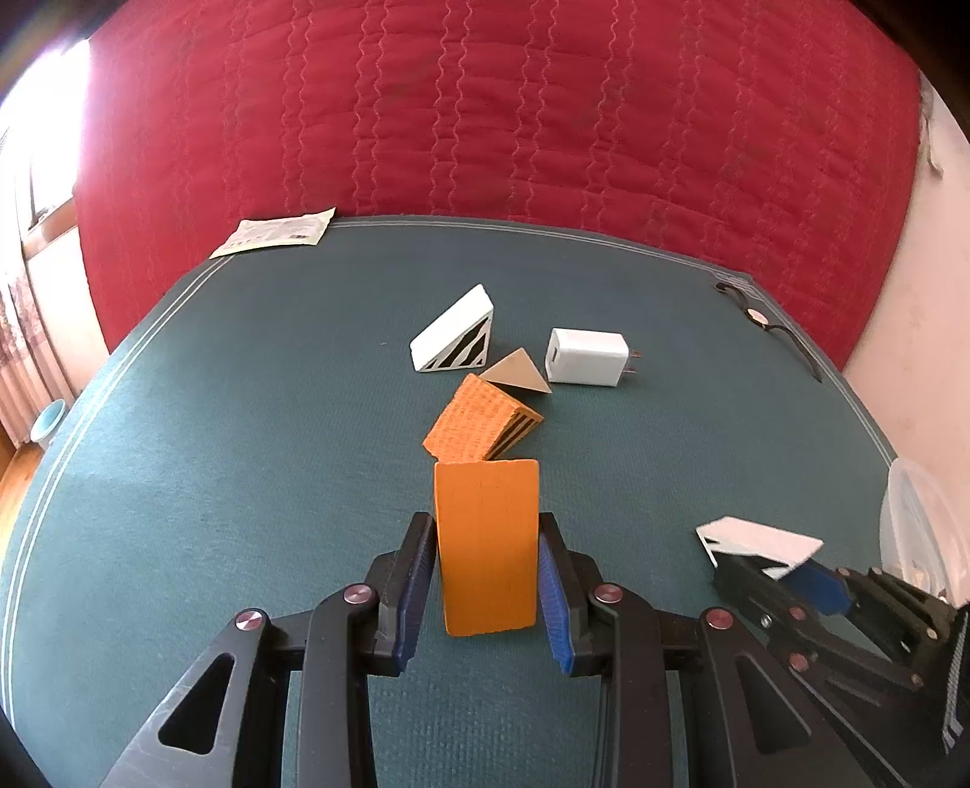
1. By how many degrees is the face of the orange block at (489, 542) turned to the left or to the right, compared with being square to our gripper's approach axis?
8° to the right
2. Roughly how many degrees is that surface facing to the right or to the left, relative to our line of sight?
10° to the right
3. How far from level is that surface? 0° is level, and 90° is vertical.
48°
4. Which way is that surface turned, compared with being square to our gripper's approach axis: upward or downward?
upward
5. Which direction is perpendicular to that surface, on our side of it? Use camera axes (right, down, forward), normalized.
[0.15, 0.02, -0.99]
